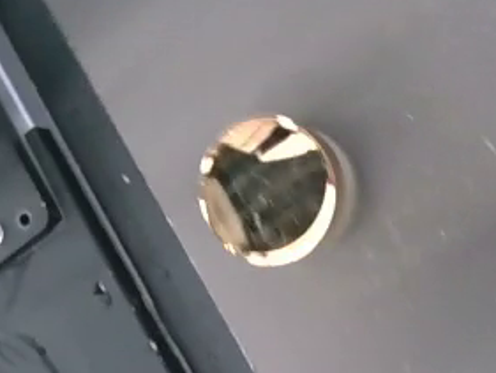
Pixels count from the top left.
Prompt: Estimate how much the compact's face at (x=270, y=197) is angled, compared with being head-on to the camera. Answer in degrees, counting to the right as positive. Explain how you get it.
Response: Normal (right, down, forward): [-0.31, -0.03, -0.95]
Result: -16

